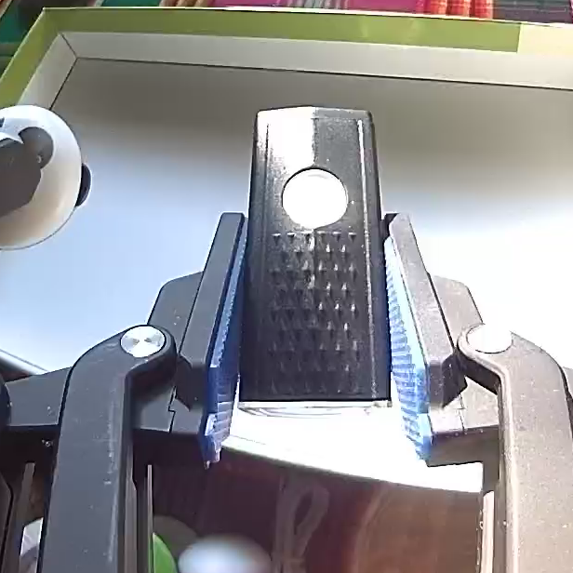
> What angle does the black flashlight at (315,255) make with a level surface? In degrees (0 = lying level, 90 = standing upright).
3 degrees
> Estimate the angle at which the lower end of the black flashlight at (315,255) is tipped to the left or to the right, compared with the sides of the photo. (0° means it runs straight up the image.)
right by 1 degree
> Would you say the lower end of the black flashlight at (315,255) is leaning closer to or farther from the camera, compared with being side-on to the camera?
closer
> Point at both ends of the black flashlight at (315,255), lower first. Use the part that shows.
(317,403) and (313,106)
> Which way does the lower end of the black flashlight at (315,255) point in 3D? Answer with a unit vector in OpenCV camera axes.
x=-0.01, y=0.97, z=-0.26
